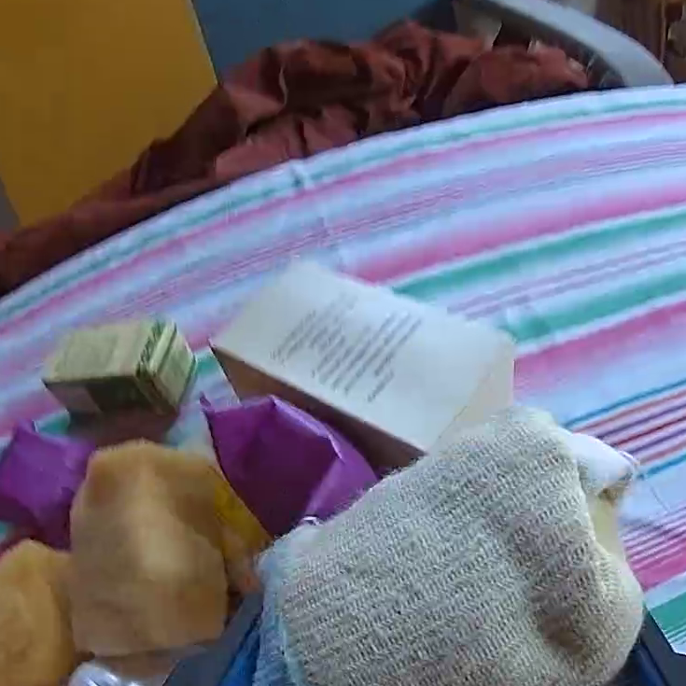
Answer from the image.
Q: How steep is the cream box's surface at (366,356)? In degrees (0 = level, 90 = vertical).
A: 2°.
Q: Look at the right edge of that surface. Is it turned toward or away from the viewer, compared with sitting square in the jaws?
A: Toward.
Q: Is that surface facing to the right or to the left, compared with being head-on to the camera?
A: Left.
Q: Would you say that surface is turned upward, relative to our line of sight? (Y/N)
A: Y
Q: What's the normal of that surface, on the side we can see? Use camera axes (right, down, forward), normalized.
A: x=-0.27, y=-0.68, z=-0.68
